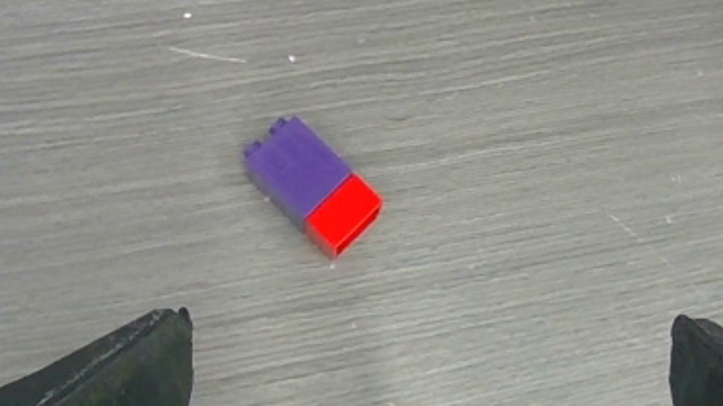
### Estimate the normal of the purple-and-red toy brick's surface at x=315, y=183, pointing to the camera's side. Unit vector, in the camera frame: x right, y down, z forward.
[0.03, -0.23, -0.97]

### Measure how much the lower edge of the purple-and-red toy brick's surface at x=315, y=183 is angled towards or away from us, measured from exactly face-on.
Towards by 15°.

